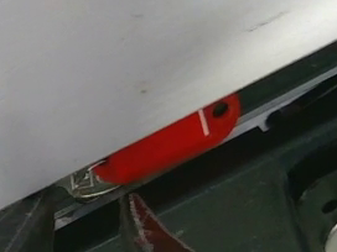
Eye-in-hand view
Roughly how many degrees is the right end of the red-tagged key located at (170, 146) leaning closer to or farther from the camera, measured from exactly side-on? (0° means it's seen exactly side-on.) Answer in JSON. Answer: {"direction": "farther", "degrees": 4}
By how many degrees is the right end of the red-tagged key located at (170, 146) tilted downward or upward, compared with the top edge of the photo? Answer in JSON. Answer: {"direction": "up", "degrees": 25}
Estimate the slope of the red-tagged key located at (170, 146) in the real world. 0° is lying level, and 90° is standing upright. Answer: 1°
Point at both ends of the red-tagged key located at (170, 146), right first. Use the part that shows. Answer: (245, 112) and (98, 179)
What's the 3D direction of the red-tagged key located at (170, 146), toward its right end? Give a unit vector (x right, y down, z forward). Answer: x=0.90, y=-0.42, z=0.09
